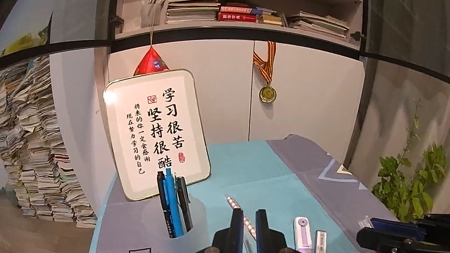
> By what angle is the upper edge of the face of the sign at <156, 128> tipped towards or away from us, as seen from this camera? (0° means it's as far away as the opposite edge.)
6 deg away from us
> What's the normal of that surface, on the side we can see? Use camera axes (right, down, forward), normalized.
(0.41, -0.11, -0.91)
